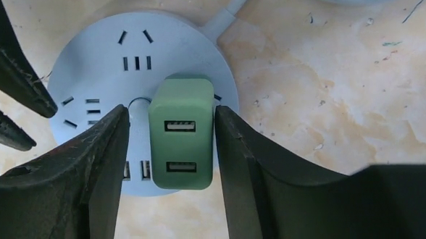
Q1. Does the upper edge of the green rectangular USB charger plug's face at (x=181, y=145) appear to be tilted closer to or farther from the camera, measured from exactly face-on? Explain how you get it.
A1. Normal (right, down, forward): x=0.04, y=0.35, z=-0.94
Result: closer

